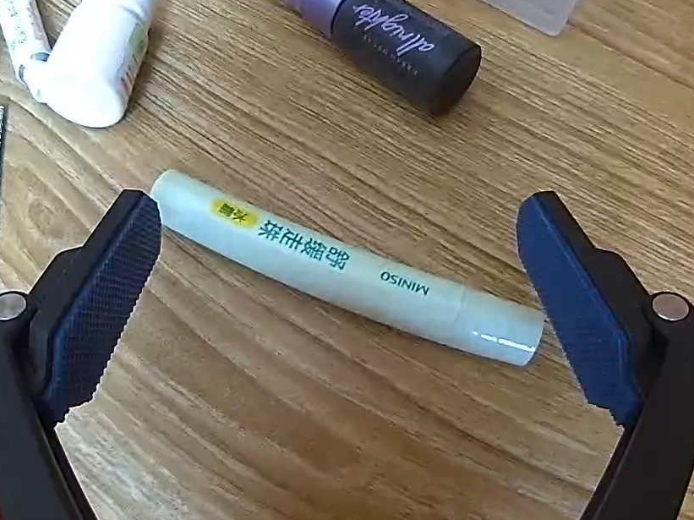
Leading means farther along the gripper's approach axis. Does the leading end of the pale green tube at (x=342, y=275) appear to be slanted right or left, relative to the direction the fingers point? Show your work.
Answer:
Ends: left (x=153, y=185); right (x=538, y=344)
Axis, right to left (right, down, forward): x=-0.92, y=-0.39, z=0.08
Fingers: x=-0.02, y=-0.59, z=0.81
Result: Left.
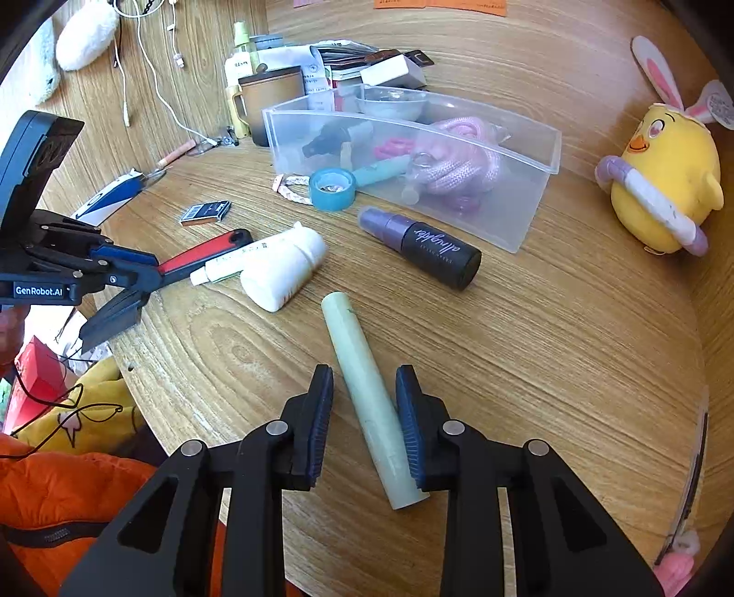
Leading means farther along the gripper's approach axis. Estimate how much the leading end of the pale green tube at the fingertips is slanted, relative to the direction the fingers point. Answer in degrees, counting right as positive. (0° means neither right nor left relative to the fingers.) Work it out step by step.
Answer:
Ends: upper (x=334, y=292); lower (x=407, y=505)
Axis, lower to upper (right, down, forward): x=-0.30, y=-0.70, z=0.65
Fingers: x=-0.02, y=-0.23, z=0.97
Result: -20
